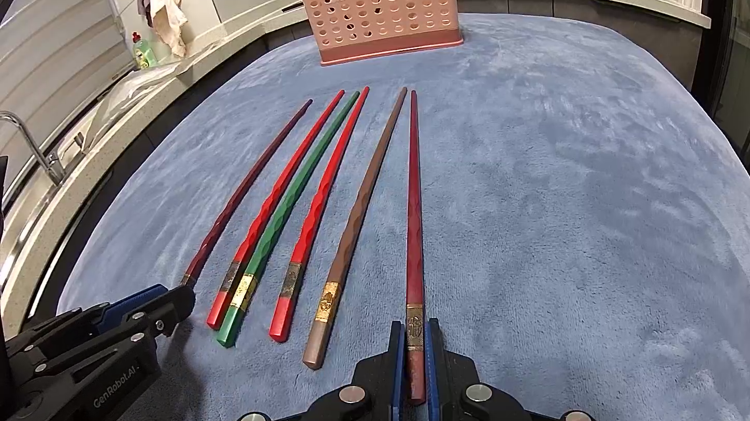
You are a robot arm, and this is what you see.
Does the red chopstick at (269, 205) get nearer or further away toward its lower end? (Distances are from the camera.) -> Nearer.
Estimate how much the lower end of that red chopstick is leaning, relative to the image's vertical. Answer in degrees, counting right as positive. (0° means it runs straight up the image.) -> -29
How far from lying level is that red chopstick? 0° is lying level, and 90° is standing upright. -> 0°.
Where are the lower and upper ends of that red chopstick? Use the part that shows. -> (212, 328) and (343, 90)
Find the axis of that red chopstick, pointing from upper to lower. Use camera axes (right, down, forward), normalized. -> (-0.22, 0.72, -0.66)
